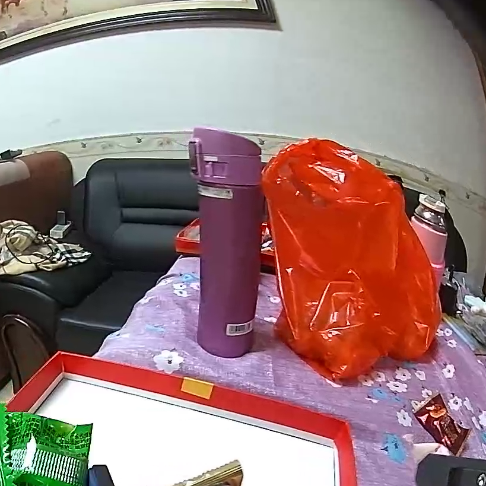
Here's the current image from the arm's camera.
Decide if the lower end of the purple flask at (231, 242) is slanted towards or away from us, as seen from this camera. Away.
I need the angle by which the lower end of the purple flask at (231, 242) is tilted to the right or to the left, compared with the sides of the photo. 0 deg.
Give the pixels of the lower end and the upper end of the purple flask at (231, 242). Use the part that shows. (224, 356) and (225, 128)
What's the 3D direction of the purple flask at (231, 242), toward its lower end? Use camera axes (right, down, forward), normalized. x=-0.06, y=0.96, z=0.28
